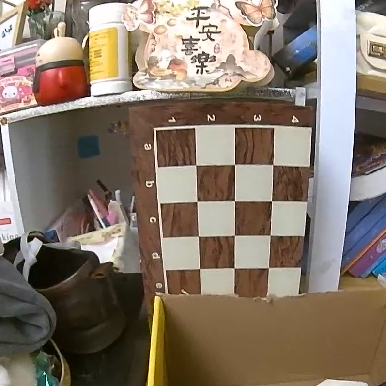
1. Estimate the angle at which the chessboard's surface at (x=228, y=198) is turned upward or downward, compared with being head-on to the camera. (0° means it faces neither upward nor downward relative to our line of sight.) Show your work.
Normal (right, down, forward): x=-0.05, y=0.23, z=-0.97
Result: Downward by 14°.
